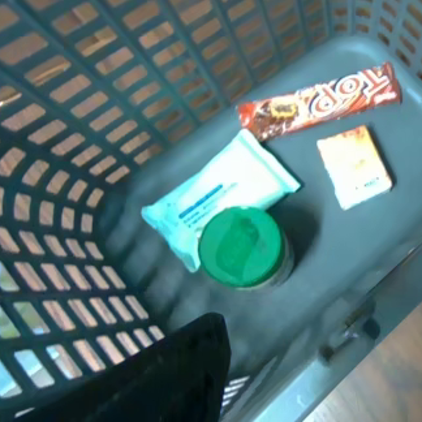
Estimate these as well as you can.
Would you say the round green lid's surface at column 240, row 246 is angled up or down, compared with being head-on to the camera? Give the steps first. Normal (right, down, forward): [-0.31, -0.25, -0.92]
Result: Up.
